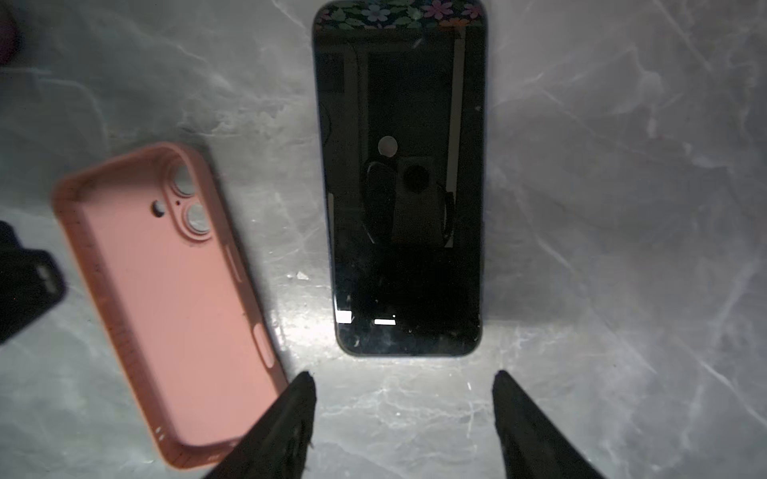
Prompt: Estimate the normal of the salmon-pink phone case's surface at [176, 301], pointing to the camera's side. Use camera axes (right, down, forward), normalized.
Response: x=-0.09, y=0.18, z=-0.98

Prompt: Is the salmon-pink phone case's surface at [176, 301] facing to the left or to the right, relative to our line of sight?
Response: left

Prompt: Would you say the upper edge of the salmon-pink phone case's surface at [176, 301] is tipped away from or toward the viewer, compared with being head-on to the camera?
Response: toward

